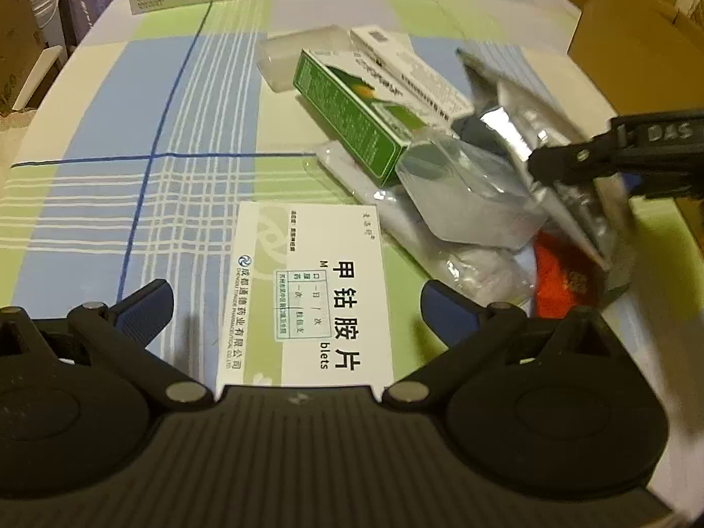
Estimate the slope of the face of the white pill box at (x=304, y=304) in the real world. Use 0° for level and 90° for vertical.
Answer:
3 degrees
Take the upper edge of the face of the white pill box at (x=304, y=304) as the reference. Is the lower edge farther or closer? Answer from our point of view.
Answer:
closer
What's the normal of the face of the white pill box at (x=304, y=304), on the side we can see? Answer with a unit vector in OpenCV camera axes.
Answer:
(0.10, -0.49, -0.87)
